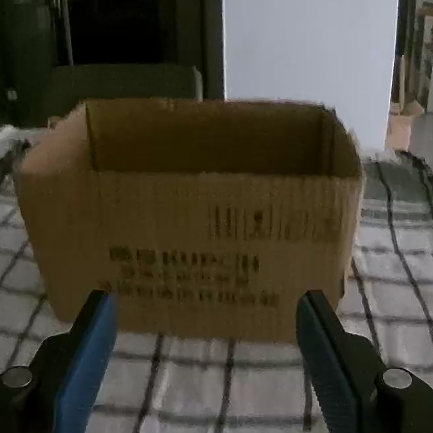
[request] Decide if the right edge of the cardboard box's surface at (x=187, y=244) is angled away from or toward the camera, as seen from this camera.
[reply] toward the camera
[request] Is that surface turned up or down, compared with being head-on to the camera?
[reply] down
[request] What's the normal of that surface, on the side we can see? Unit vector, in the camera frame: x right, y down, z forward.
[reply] x=-0.11, y=0.57, z=-0.82
